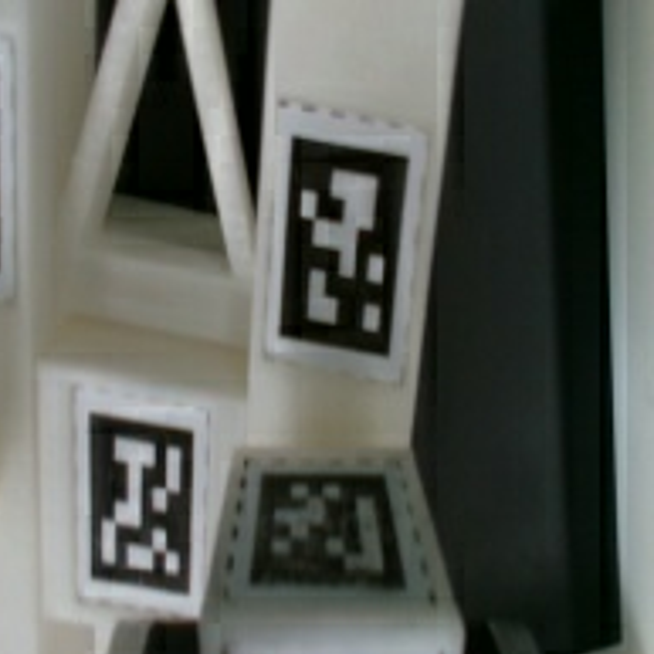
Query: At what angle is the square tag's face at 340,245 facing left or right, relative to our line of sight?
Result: Right by 2°
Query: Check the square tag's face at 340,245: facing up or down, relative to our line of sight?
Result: Down
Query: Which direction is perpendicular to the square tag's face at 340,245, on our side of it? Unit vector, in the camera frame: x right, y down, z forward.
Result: (0.01, 0.25, -0.97)
